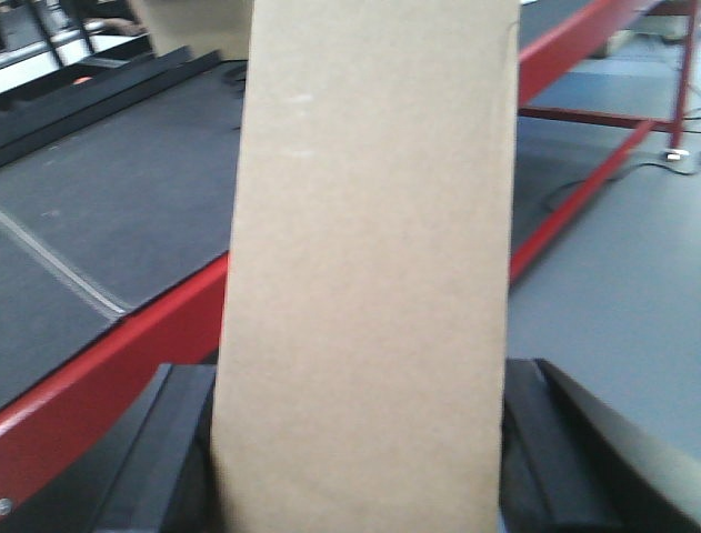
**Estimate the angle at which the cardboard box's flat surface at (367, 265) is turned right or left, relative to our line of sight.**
2° left

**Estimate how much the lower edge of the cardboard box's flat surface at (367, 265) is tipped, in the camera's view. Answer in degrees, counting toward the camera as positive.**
6

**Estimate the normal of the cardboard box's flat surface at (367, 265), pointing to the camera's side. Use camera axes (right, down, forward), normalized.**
(-0.06, -0.11, -0.99)

